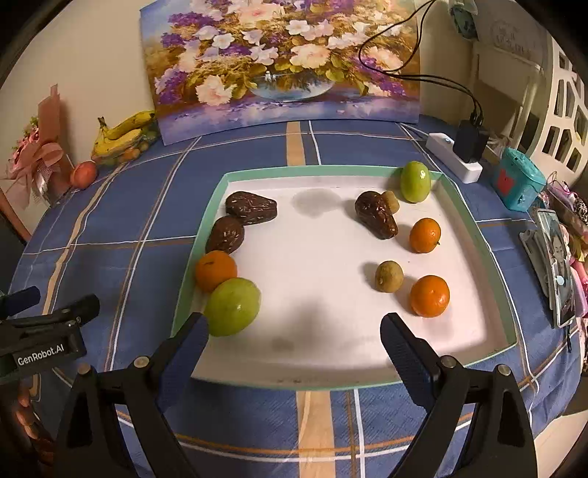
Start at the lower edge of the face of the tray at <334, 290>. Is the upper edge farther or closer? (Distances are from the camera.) farther
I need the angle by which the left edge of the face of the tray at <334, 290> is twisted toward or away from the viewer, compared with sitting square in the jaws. 5 degrees away
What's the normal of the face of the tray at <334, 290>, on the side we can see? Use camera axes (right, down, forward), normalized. x=-0.08, y=-0.62, z=-0.78
